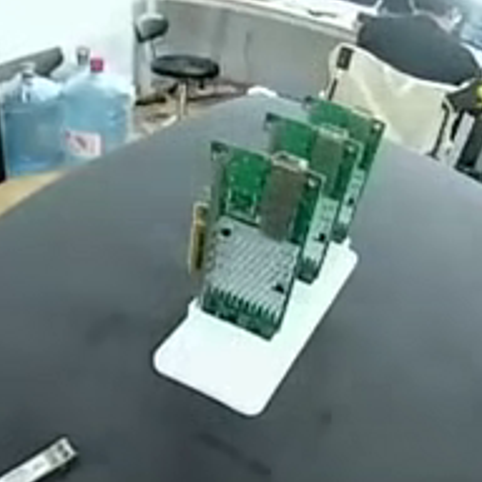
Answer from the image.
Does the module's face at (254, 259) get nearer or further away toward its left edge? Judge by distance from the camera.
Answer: Further away.
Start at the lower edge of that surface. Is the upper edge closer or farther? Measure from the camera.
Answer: Closer.
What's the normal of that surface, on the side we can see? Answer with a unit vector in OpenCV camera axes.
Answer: [-0.38, 0.43, -0.82]
